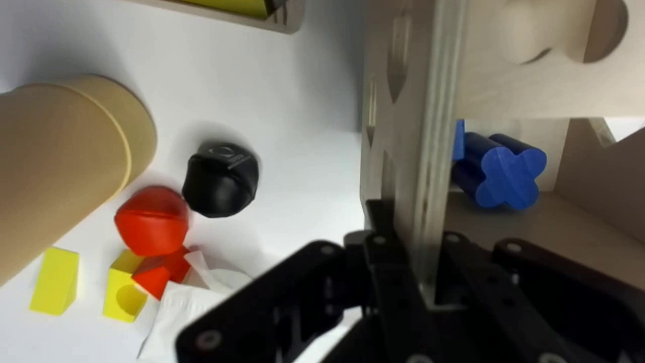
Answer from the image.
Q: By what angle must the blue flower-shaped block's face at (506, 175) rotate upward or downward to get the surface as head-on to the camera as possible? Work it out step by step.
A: Normal (right, down, forward): x=0.15, y=0.28, z=-0.95
Result: turn it up by 19 degrees
